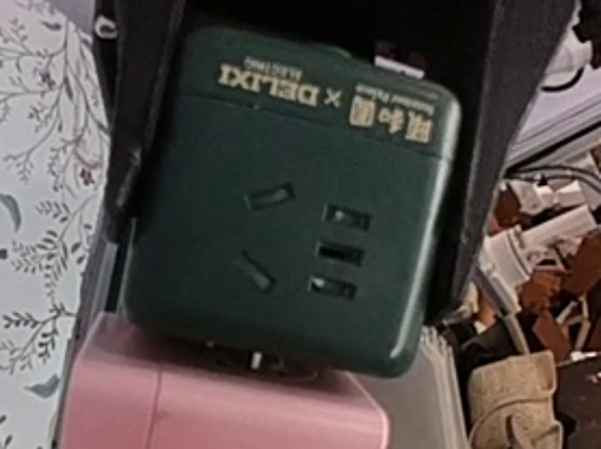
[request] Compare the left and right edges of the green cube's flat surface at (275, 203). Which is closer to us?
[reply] Left
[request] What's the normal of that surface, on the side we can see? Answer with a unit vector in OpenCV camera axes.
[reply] x=0.20, y=-0.04, z=-0.98
